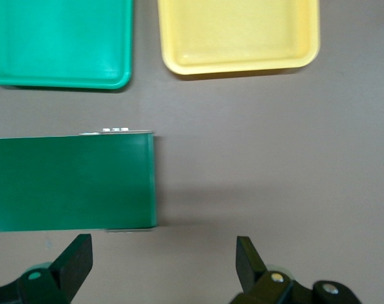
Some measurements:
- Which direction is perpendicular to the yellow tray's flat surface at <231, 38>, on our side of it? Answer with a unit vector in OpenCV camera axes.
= x=0.05, y=0.07, z=-1.00
